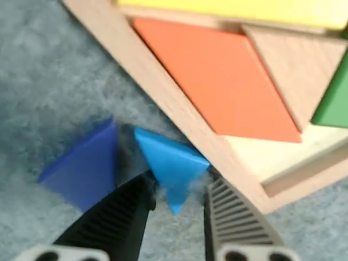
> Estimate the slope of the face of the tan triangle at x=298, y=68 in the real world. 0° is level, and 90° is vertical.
1°
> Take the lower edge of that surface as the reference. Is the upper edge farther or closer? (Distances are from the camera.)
Closer
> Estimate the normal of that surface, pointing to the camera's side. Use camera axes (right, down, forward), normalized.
[0.02, 0.54, -0.84]
